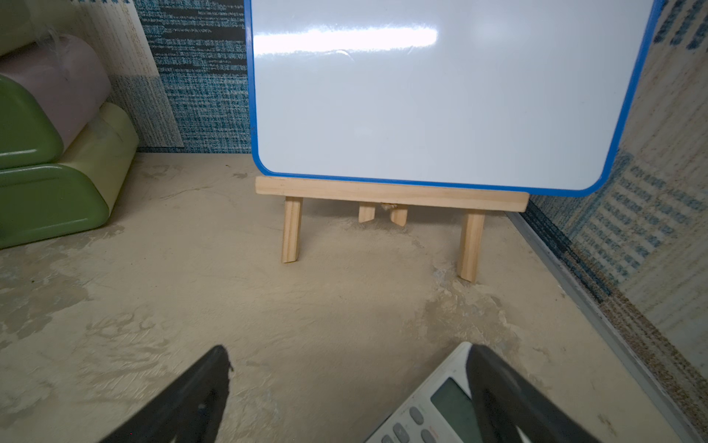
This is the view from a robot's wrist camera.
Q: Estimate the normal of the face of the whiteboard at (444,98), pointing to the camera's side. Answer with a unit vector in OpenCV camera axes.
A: [-0.04, 0.29, -0.96]
